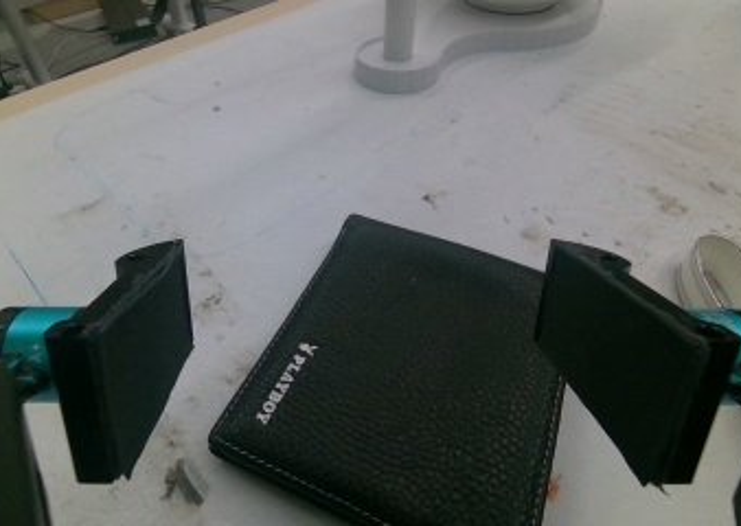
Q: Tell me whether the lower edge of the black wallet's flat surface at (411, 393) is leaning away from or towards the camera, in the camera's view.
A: towards
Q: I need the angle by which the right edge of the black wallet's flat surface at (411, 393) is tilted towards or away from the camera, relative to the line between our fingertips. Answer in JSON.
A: {"direction": "towards", "degrees": 3}
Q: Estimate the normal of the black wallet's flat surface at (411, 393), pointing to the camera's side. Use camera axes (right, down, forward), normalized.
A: [0.02, -0.66, -0.75]
